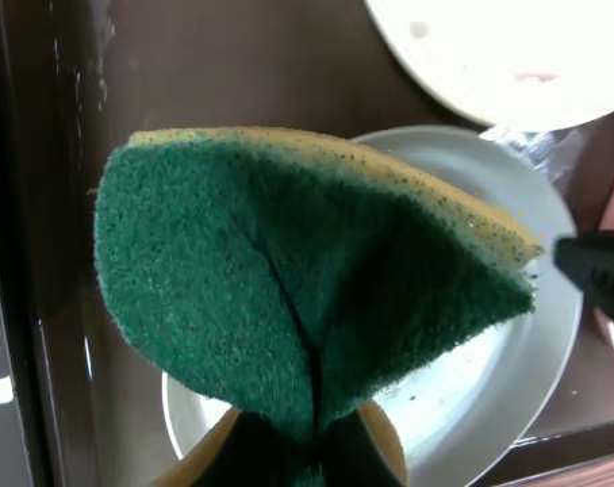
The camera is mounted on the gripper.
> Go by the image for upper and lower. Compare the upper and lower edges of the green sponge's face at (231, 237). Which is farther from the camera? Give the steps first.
Normal (right, down, forward): x=-0.06, y=0.20, z=-0.98
Result: the lower edge
